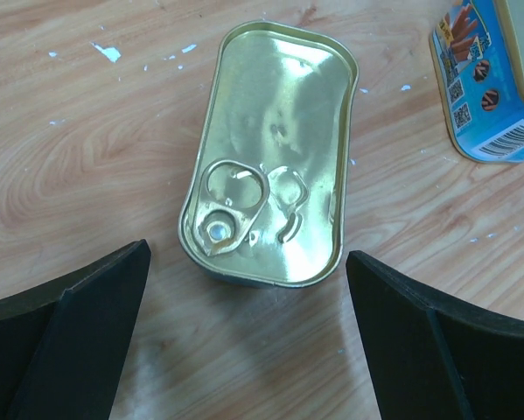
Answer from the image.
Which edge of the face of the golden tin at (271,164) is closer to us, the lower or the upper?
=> Lower
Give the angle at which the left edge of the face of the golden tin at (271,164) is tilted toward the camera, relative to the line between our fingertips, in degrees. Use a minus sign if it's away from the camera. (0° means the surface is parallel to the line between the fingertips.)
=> 8
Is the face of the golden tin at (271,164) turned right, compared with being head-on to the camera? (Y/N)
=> Y
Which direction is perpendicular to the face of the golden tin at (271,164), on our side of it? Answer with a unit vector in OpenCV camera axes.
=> [0.16, -0.24, -0.96]
